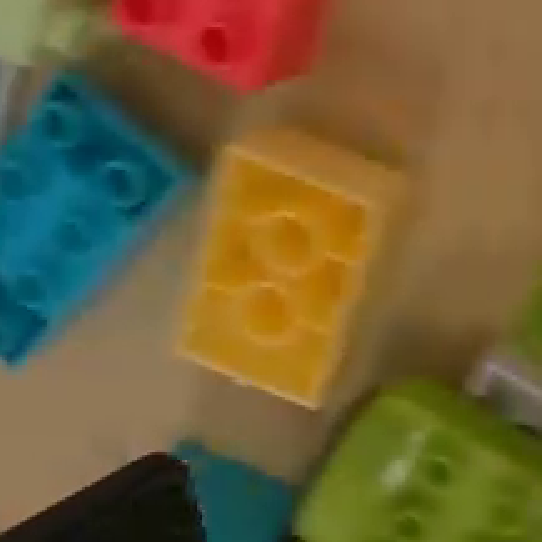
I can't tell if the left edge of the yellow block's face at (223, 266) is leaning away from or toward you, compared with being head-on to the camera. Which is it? Away
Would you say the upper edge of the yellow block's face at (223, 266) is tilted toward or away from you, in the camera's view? Toward
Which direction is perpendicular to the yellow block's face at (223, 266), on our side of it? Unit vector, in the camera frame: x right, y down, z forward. [-0.41, 0.32, -0.86]
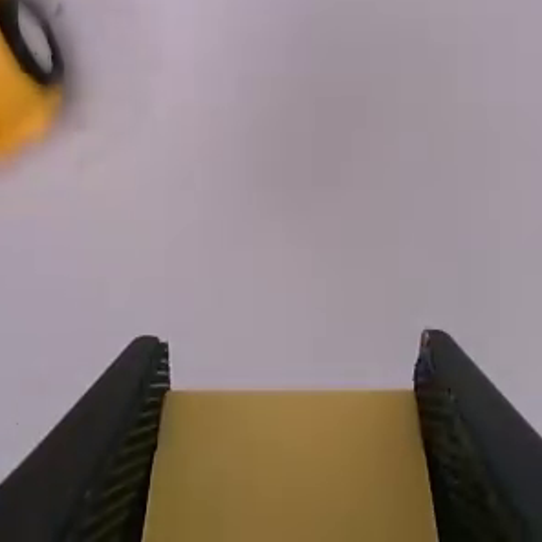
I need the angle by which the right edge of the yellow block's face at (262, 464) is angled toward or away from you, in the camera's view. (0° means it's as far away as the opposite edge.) 1 degree away
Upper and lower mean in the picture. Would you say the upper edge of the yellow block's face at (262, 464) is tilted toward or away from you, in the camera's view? Away
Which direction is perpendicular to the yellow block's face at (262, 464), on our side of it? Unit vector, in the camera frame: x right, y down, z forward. [0.02, -0.57, -0.82]
